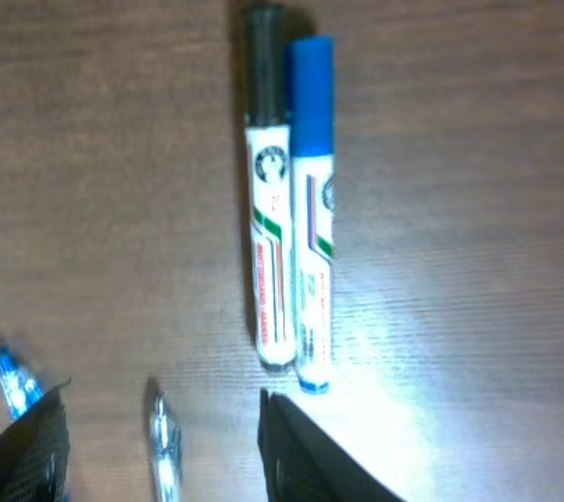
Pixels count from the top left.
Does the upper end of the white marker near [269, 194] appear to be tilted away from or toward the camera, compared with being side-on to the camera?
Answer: toward
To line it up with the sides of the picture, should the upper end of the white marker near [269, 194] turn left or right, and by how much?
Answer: turn it right by 2 degrees
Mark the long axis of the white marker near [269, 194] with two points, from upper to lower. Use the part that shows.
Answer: [261, 4] and [275, 370]
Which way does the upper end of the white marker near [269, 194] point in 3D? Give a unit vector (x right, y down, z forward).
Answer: x=-0.02, y=-0.93, z=-0.36
